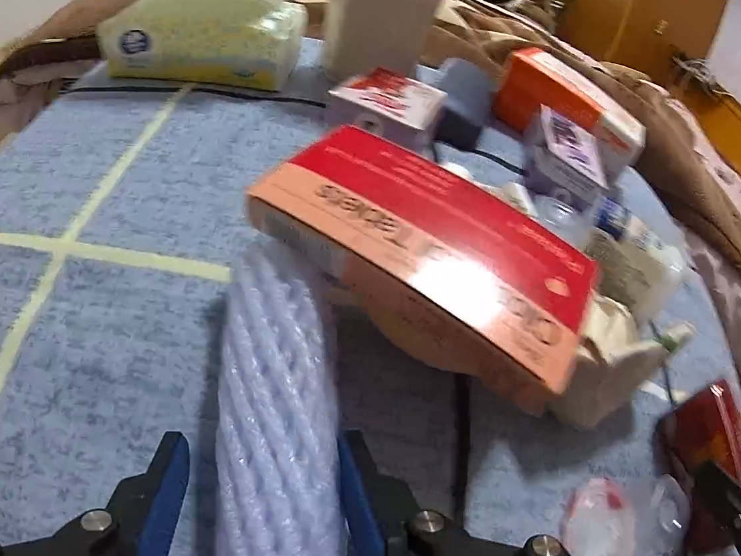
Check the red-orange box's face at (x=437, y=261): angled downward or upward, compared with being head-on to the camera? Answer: upward
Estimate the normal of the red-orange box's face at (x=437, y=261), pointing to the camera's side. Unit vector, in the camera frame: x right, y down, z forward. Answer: x=0.14, y=-0.62, z=-0.77
